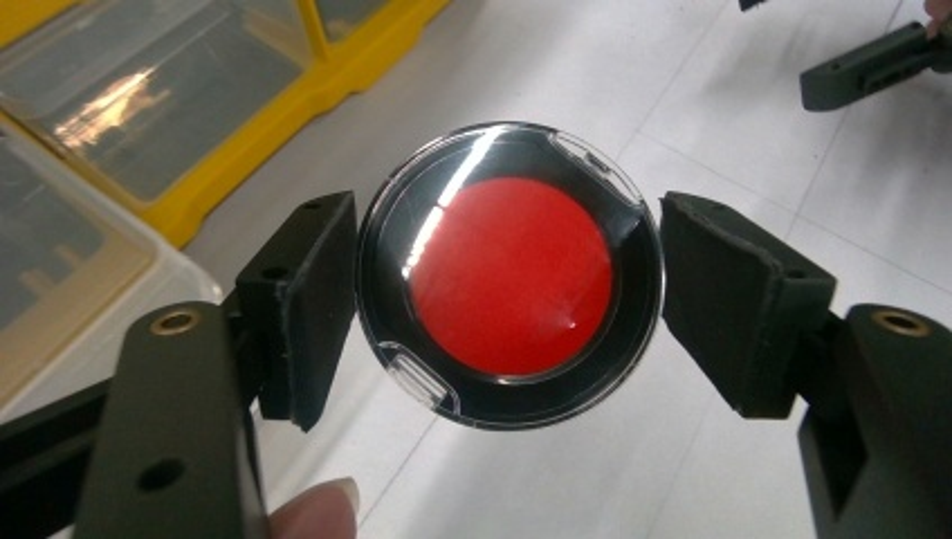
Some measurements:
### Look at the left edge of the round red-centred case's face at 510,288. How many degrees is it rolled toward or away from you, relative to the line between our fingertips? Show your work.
Normal (right, down, forward): (0.02, -0.14, -0.99)
Line between the fingertips: (1.00, 0.00, 0.00)
Result: 1° toward

